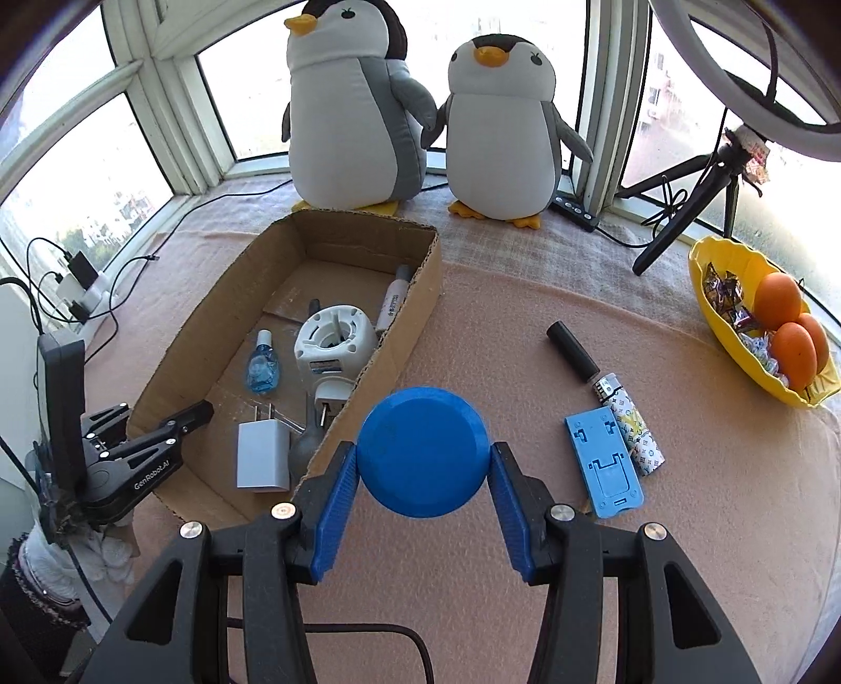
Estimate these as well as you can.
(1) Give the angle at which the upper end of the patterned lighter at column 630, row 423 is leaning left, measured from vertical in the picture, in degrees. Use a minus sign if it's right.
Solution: 28
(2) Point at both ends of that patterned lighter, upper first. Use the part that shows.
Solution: column 603, row 376 and column 653, row 471
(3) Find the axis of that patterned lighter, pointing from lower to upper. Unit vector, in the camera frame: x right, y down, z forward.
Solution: x=-0.32, y=-0.77, z=0.56
